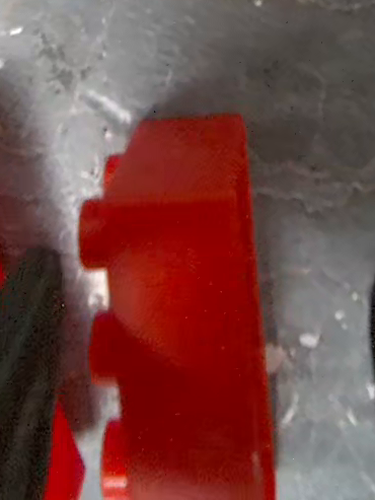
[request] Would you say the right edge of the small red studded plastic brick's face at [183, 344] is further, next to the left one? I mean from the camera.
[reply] No
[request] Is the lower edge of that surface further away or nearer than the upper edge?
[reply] Further away
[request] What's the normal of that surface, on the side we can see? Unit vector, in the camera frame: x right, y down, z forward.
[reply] [-0.12, 0.45, -0.89]
